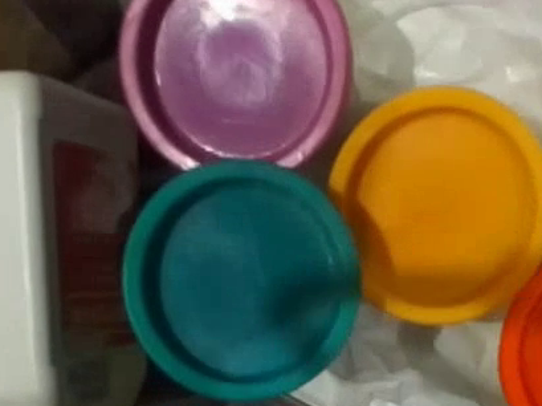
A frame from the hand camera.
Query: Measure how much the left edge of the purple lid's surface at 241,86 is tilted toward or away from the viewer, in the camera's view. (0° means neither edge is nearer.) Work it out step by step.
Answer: Normal (right, down, forward): x=-0.23, y=0.02, z=-0.97
Result: away from the viewer by 15°
